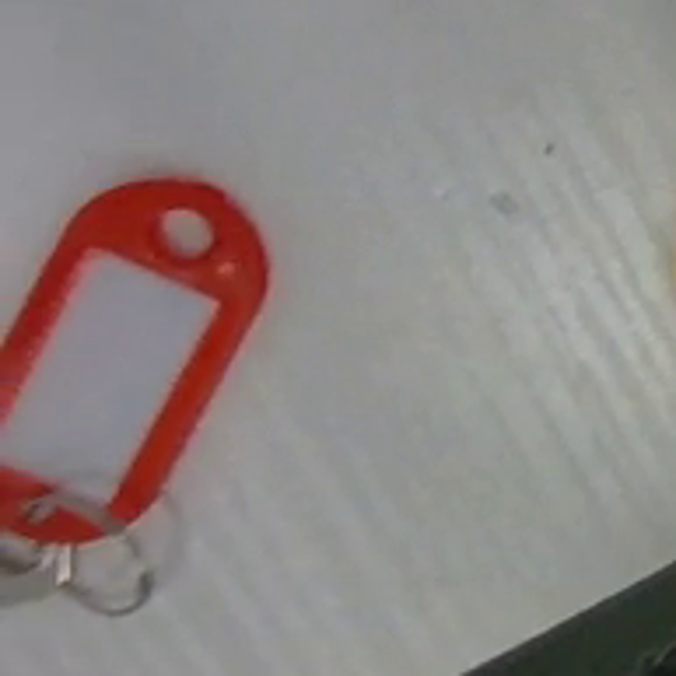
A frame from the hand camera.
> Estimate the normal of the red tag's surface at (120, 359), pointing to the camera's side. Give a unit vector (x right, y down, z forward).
(-0.33, 0.21, -0.92)
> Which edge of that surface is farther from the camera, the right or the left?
The left edge.
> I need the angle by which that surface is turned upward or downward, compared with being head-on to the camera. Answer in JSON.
{"direction": "down", "degrees": 14}
